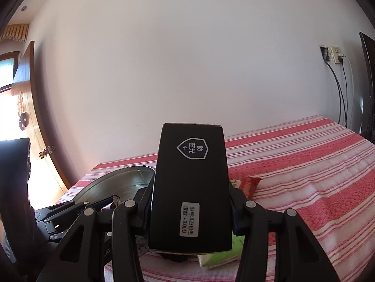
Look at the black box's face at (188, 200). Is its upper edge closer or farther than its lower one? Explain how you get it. Normal (right, down, forward): (0.04, -0.60, -0.80)
Result: farther
